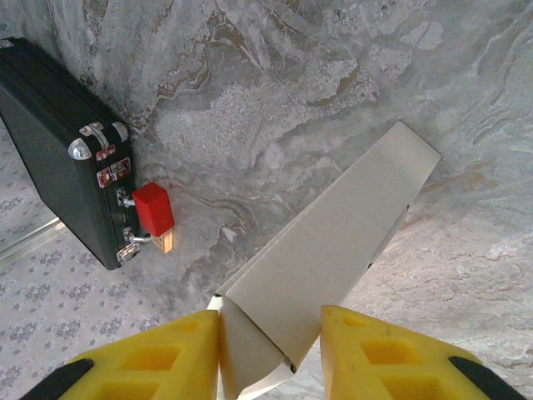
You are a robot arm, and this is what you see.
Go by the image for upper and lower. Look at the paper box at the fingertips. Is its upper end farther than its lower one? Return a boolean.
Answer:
True
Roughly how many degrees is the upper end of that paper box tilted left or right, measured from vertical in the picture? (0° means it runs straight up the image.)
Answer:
Right by 40°.
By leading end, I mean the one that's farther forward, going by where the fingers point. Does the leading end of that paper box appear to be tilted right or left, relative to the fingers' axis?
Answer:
Right.
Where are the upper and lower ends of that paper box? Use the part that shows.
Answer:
(x=421, y=135) and (x=213, y=386)
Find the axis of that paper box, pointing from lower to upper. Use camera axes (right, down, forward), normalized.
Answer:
x=0.63, y=-0.55, z=0.55
